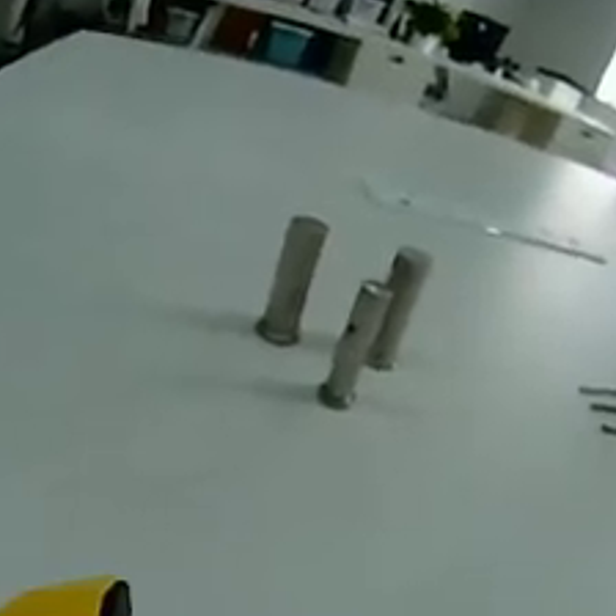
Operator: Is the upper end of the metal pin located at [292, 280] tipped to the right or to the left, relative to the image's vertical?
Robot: Right.
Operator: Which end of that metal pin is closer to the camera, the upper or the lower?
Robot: Upper.
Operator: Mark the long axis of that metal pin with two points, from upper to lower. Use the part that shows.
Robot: [311, 217] and [274, 344]
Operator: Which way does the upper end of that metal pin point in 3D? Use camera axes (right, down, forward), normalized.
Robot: [0.26, -0.84, -0.48]
